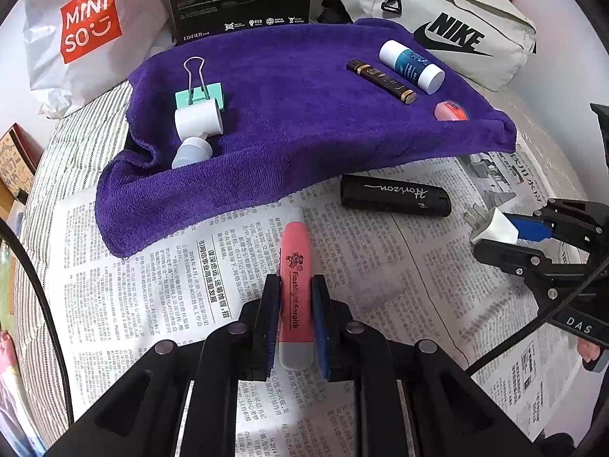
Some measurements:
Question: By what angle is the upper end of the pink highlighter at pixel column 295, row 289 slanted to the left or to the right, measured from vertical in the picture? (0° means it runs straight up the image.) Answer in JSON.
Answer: {"direction": "left", "degrees": 1}

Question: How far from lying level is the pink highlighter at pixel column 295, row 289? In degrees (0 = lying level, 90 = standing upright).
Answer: 3 degrees

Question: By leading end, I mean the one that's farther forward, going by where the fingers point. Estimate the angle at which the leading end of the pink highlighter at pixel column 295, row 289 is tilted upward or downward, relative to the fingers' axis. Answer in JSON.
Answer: {"direction": "up", "degrees": 50}

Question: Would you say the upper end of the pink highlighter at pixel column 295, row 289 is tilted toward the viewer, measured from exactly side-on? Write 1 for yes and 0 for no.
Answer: 0

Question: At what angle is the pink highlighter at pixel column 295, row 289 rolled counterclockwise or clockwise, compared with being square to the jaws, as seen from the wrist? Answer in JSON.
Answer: {"direction": "CCW", "degrees": 2}

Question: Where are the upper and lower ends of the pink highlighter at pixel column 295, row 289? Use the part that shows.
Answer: column 294, row 207 and column 297, row 369

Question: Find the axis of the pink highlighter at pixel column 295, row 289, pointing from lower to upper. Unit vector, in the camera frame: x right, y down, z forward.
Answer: (-0.04, -0.92, 0.39)

